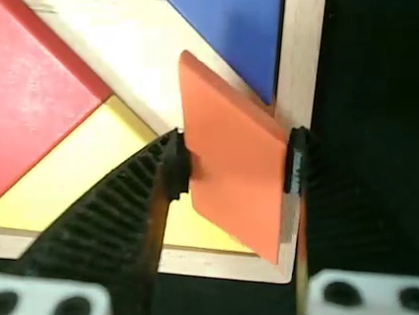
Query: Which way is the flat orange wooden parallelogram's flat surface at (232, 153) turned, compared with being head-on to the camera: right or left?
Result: Left
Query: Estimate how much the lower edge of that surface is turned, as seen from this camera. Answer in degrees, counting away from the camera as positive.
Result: 36
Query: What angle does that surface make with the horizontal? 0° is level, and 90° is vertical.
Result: 17°
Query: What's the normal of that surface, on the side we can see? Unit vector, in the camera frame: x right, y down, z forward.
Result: (-0.36, 0.57, -0.74)
